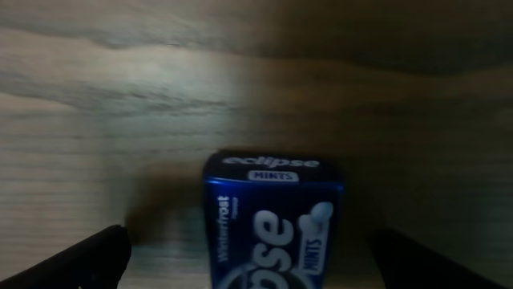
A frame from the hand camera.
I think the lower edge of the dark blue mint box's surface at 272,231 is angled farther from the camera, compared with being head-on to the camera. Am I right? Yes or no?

Yes

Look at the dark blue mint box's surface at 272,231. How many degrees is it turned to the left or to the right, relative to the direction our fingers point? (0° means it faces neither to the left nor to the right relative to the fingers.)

0°

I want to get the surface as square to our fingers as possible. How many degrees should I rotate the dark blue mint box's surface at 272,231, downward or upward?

Turn it 15° down

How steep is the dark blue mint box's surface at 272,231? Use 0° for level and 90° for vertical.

2°

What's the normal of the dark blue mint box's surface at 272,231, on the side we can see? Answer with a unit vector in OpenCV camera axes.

(-0.01, 0.22, -0.97)

